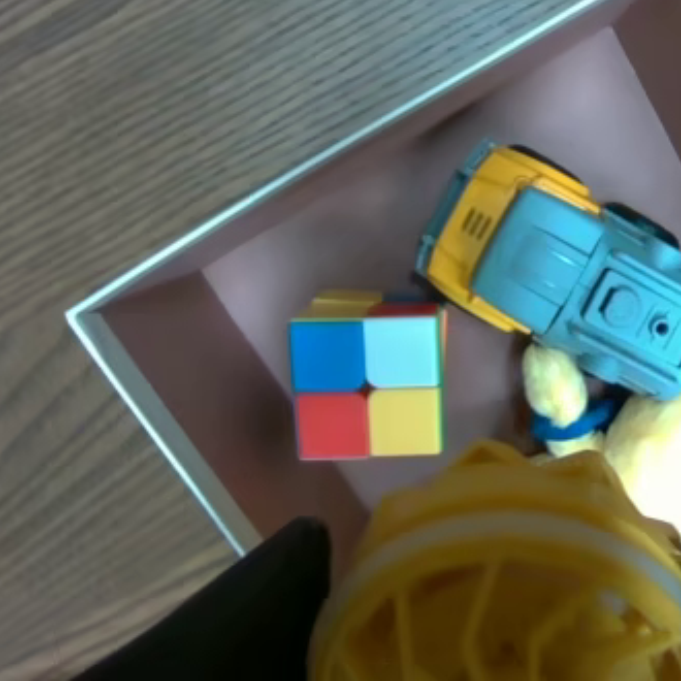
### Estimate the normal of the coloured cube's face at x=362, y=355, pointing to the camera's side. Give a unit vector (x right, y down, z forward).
x=-0.17, y=0.22, z=-0.96

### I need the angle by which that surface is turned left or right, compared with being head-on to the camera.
left by 8°

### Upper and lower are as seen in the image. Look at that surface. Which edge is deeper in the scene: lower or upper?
the lower edge

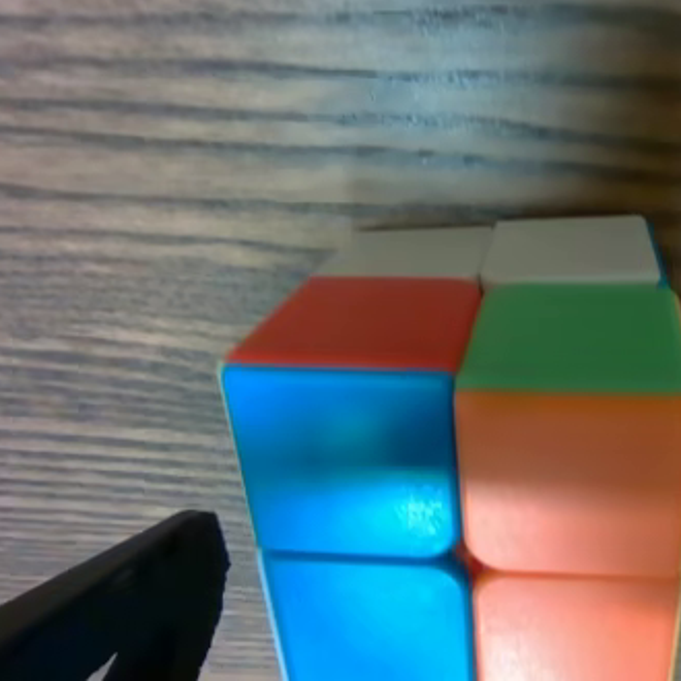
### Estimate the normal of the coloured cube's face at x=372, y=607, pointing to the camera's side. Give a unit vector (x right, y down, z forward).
x=-0.31, y=0.45, z=-0.84

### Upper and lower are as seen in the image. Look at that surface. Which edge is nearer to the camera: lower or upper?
the upper edge

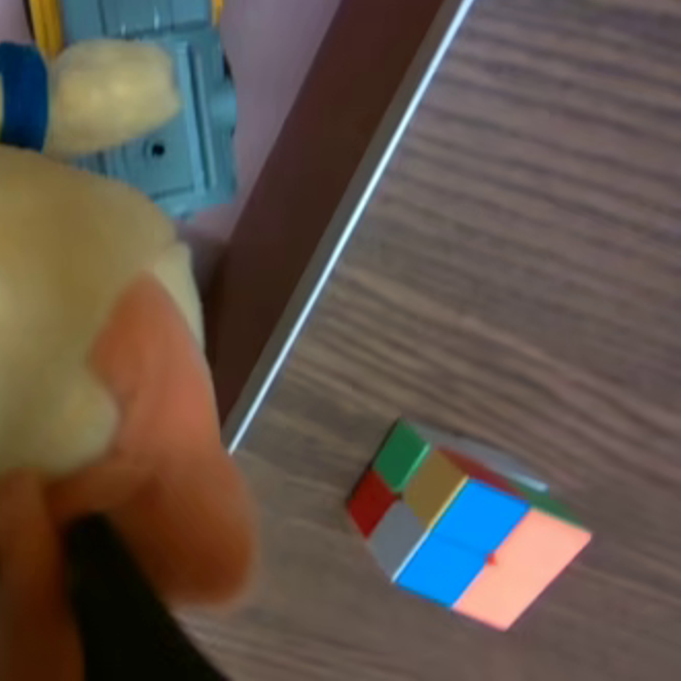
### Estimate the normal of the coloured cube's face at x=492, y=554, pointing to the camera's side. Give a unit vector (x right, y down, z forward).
x=0.32, y=0.35, z=-0.88

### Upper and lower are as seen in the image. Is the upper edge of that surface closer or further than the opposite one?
closer

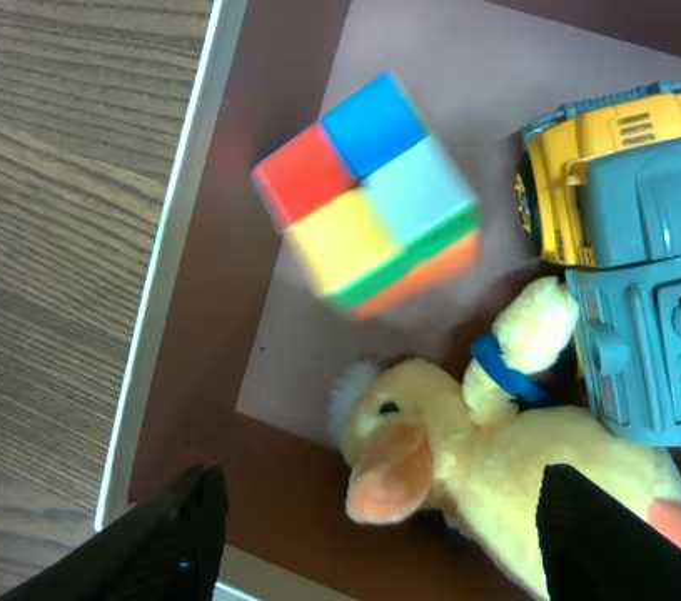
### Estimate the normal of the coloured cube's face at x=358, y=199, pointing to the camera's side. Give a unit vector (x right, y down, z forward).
x=-0.15, y=0.01, z=-0.99

